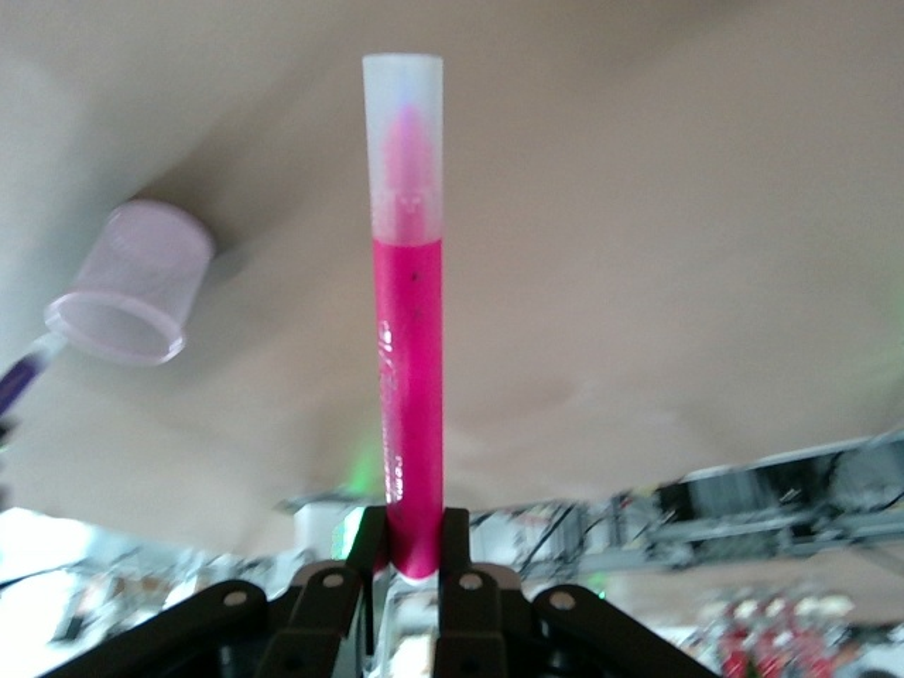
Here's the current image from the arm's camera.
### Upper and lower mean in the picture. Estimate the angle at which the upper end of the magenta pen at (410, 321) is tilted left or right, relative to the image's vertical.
Left by 2°

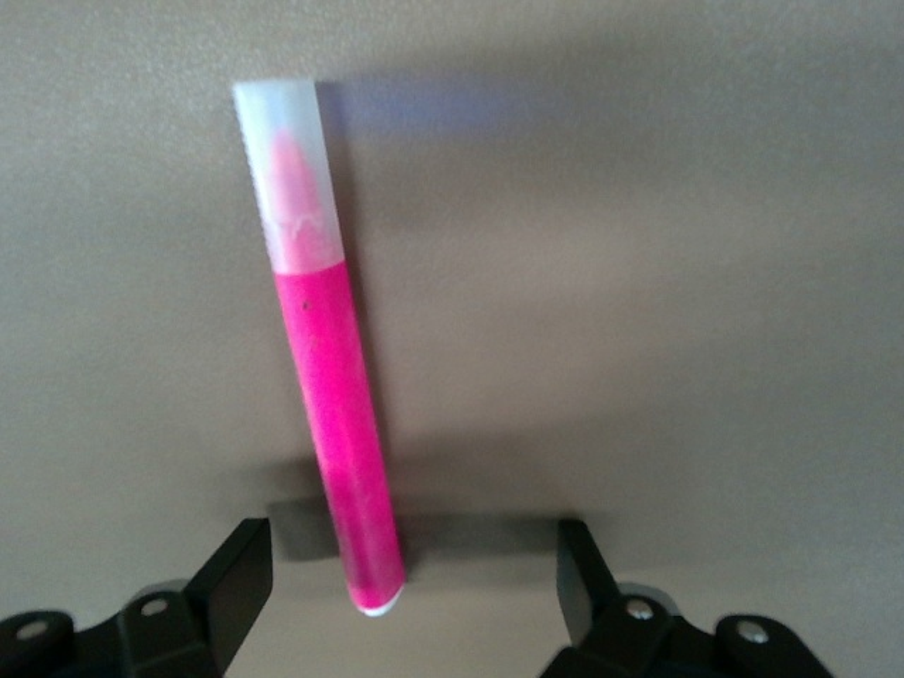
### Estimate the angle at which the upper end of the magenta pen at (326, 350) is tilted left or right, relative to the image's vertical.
Left by 13°

